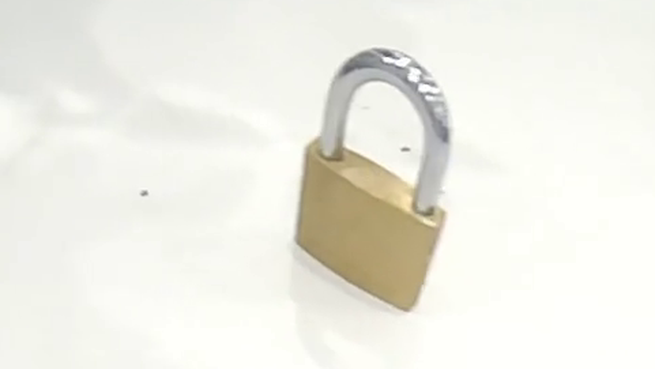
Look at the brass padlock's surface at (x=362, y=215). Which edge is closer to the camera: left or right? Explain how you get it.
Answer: Normal (right, down, forward): [-0.52, 0.36, -0.78]
Result: right
